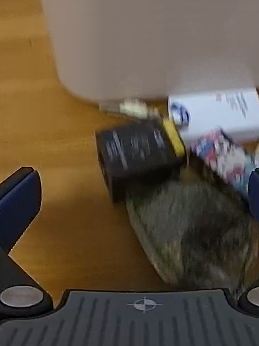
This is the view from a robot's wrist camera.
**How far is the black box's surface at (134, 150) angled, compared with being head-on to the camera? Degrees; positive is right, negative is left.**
1

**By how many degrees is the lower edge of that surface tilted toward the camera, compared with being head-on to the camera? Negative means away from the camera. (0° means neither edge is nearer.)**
33

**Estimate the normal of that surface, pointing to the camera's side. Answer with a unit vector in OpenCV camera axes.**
x=0.01, y=-0.50, z=-0.87

